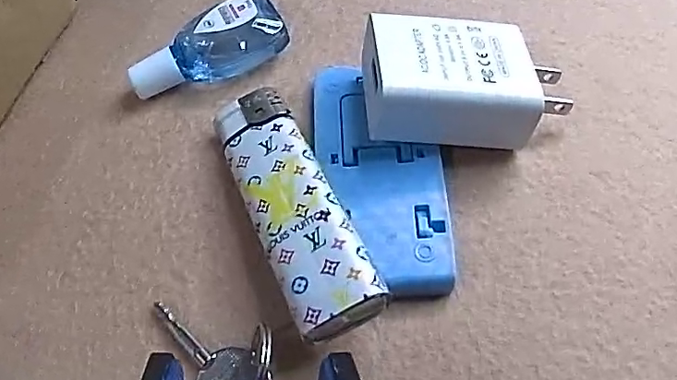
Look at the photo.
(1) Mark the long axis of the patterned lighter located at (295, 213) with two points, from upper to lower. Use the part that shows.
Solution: (241, 96) and (348, 330)
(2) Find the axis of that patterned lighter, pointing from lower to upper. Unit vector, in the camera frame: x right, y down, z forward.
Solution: x=-0.38, y=-0.70, z=0.60
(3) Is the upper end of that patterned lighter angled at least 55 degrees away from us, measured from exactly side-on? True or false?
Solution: False
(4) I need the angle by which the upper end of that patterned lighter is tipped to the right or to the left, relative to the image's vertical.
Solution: 24 degrees to the left
